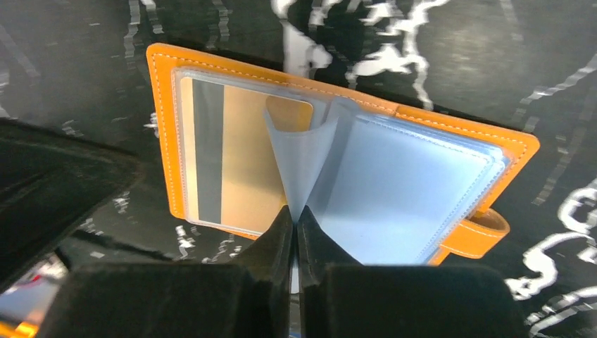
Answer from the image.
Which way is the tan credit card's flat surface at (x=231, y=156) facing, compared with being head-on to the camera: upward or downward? down
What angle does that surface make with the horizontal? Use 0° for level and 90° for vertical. 5 degrees
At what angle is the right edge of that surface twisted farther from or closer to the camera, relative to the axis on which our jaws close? closer by 12 degrees
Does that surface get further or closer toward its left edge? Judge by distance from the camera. further
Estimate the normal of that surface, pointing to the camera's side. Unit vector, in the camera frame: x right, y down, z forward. [-0.20, 0.59, -0.78]
